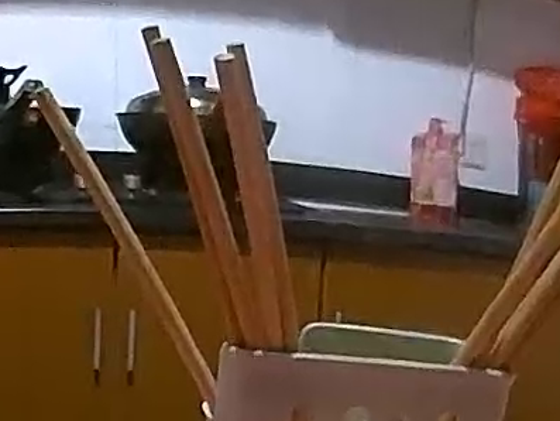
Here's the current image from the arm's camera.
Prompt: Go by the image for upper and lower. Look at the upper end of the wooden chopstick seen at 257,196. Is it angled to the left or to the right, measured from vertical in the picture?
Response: to the left

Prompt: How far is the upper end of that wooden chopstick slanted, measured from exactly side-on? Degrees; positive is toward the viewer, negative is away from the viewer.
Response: 30

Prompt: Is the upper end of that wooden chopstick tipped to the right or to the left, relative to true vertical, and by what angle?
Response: 13 degrees to the left

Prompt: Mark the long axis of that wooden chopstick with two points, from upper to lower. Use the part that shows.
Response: 225,45 and 283,350

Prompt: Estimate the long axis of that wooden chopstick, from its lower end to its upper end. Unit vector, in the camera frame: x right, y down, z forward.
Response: x=-0.12, y=-0.86, z=-0.50

